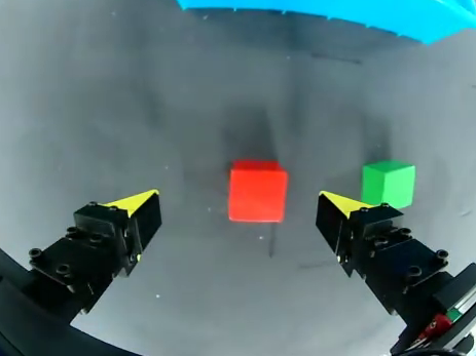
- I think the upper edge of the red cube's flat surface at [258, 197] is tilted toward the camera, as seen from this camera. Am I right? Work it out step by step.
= Normal (right, down, forward): x=-0.02, y=0.25, z=-0.97
Result: yes
